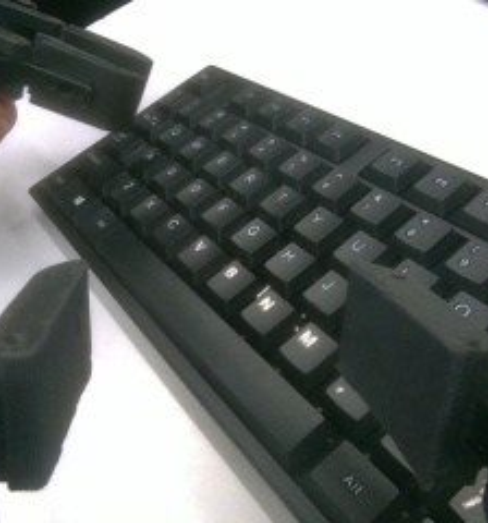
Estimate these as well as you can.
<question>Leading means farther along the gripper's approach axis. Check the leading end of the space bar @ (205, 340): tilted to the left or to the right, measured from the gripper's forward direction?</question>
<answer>Left.</answer>
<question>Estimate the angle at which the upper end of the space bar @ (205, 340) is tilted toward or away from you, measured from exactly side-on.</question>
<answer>35° away.</answer>
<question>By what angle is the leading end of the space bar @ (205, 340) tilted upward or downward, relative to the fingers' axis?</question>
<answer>20° up.</answer>
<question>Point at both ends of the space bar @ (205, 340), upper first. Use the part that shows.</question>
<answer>(109, 237) and (311, 453)</answer>
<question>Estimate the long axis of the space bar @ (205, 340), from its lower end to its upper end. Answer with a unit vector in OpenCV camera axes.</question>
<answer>[-0.63, -0.52, 0.58]</answer>
